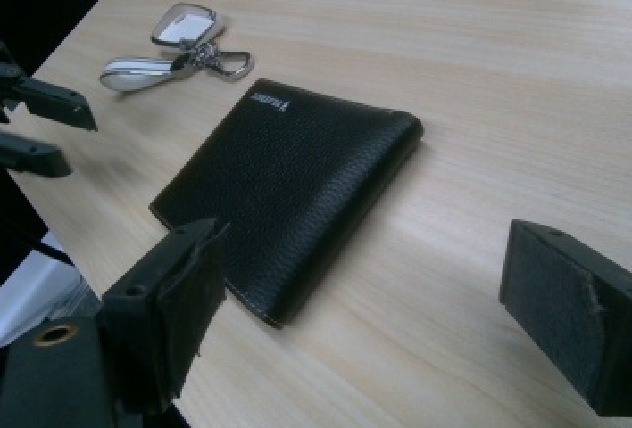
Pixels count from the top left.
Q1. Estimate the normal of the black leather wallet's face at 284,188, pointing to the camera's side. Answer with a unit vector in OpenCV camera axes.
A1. x=-0.46, y=-0.45, z=-0.76

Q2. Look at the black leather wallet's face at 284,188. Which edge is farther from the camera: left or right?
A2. Left

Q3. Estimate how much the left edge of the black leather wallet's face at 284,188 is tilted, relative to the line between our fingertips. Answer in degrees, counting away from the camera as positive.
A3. 27

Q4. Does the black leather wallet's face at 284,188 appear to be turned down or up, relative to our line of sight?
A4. Up

